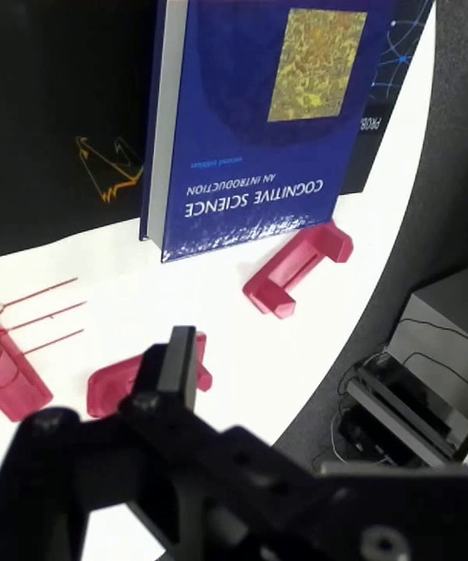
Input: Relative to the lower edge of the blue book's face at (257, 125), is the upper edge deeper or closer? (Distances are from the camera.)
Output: closer
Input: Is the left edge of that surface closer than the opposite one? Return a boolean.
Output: true
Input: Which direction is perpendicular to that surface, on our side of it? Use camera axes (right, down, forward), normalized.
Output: [0.58, 0.55, -0.60]
